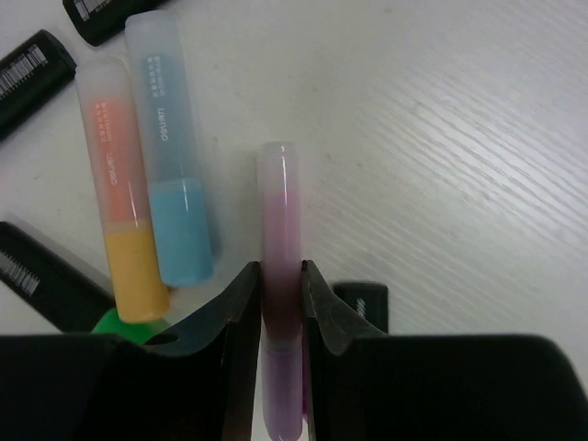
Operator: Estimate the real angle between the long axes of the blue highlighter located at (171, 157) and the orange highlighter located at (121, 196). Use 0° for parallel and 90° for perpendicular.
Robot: 3 degrees.
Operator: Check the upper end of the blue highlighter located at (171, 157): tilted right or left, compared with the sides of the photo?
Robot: Left.
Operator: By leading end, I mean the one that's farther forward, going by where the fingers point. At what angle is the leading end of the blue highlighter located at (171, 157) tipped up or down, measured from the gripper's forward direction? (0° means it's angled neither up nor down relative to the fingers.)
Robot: Up by 39 degrees.
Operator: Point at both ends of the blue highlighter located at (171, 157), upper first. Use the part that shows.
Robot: (151, 11) and (190, 284)
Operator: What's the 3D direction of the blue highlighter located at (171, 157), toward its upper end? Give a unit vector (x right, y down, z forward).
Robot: x=-0.15, y=-0.99, z=0.02
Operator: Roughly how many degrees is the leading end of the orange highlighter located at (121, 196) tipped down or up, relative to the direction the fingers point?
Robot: Up by 42 degrees.
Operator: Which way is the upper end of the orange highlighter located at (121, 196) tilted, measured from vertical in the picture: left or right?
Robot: Left.
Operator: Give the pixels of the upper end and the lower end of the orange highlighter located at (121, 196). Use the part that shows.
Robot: (100, 57) and (141, 323)
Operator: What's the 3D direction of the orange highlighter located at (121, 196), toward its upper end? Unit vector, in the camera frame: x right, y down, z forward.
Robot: x=-0.14, y=-0.99, z=-0.03
